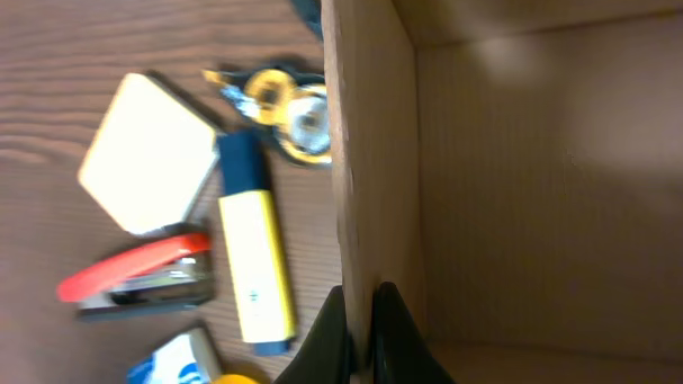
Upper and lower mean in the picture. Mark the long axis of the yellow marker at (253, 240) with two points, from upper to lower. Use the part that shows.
(237, 131) and (270, 356)
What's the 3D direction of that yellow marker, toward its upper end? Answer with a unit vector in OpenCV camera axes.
x=-0.17, y=-0.98, z=0.08
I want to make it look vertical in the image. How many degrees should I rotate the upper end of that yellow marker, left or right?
Turn it 8 degrees right.
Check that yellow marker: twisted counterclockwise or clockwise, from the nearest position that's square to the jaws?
Counterclockwise.
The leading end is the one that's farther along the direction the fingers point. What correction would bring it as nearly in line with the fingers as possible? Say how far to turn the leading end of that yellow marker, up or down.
Turn it 59 degrees down.
